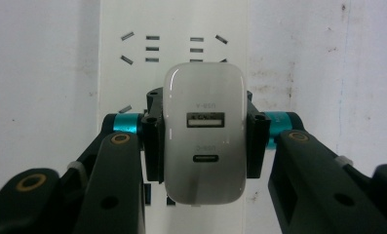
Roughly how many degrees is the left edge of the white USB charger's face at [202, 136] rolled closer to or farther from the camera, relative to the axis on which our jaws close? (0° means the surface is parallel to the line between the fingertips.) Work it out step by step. Normal (right, down, forward): [0.03, 0.04, -1.00]
Line between the fingertips: [1.00, 0.01, 0.07]
Result: farther from the camera by 2°
